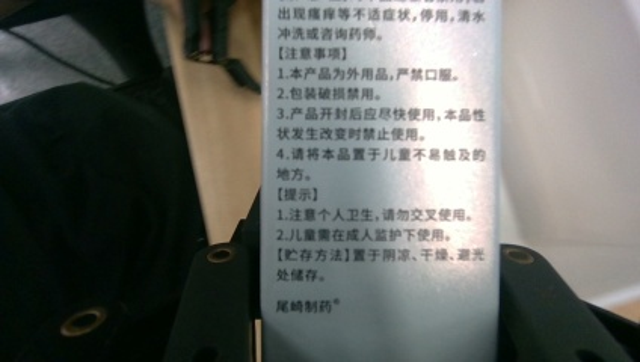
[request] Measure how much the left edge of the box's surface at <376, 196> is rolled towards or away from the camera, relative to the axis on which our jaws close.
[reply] 0 deg
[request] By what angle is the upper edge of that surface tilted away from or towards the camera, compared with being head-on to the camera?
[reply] 4 deg towards the camera
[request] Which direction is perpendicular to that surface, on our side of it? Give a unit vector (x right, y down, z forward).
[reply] [0.00, 0.02, -1.00]
